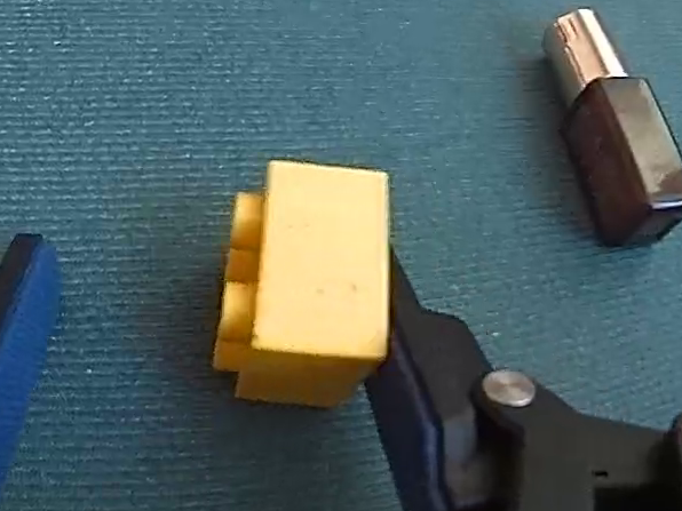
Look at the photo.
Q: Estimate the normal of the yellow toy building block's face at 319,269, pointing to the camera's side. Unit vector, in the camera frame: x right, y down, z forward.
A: [0.19, -0.41, -0.89]
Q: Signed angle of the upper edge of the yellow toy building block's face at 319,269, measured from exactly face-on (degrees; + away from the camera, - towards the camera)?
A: 23
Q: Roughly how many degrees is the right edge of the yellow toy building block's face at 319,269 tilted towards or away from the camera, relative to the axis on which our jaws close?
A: 0°.
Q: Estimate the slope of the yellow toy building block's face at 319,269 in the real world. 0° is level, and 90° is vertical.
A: 4°.
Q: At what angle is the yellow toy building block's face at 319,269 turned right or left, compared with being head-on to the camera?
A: Right by 10°.
